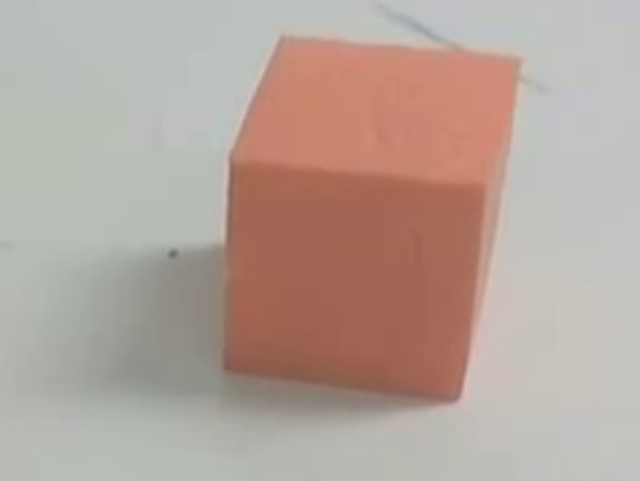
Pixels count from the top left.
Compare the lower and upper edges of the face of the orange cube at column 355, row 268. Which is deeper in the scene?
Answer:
lower
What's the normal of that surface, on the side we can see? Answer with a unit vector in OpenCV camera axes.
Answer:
x=-0.08, y=0.56, z=-0.82
